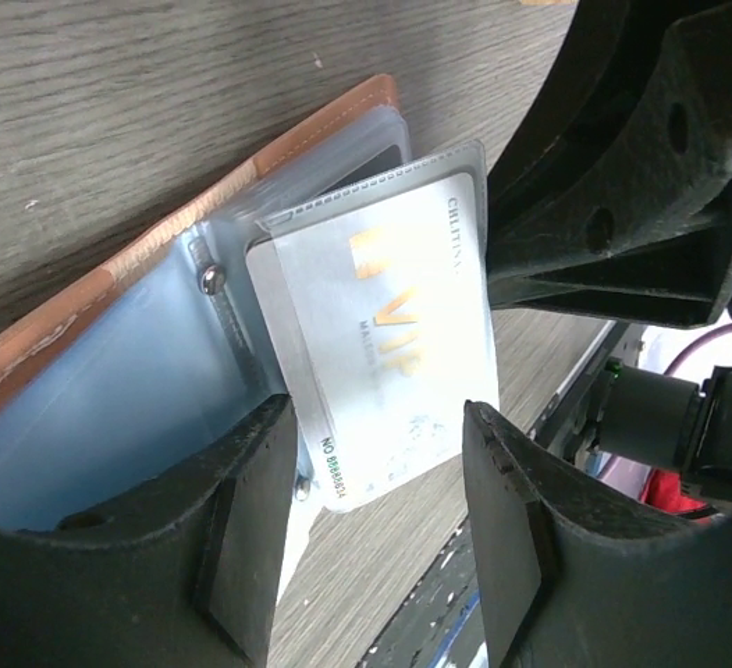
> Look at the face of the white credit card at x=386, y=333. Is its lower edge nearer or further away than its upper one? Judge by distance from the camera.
further away
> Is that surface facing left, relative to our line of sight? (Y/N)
N
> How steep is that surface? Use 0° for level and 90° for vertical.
30°
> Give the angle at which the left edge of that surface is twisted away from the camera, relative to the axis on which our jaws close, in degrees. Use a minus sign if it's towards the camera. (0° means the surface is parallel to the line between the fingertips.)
-24
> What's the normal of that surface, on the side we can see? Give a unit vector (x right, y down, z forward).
(0.38, 0.44, -0.81)
